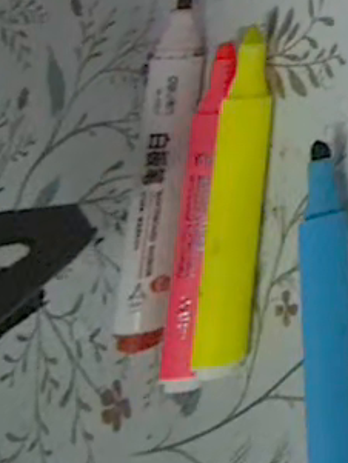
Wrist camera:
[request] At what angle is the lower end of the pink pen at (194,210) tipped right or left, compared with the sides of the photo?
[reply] 8 degrees left
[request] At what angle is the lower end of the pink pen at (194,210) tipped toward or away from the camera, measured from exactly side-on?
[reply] 0 degrees
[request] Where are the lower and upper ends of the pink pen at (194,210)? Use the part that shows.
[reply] (169,391) and (217,44)
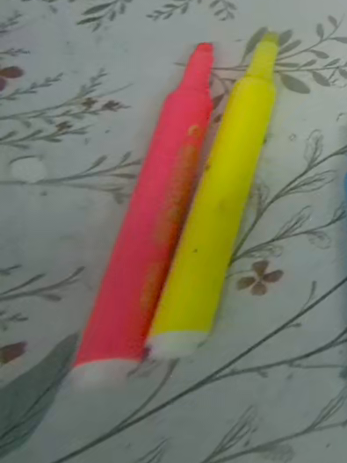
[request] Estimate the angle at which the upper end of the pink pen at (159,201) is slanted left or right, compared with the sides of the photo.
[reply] 17 degrees right
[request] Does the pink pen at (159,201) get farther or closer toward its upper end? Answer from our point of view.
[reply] Farther
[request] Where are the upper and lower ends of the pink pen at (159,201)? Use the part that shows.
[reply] (208,44) and (102,385)
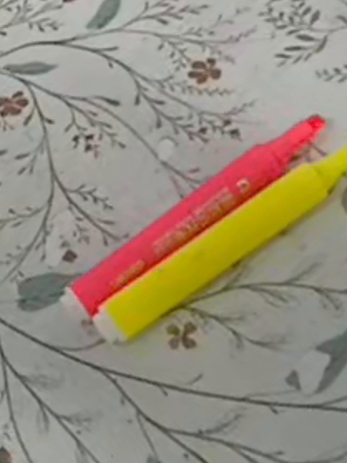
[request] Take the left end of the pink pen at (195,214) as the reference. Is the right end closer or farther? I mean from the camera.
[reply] Farther
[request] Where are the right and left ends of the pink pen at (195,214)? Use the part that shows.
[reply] (325,118) and (73,303)
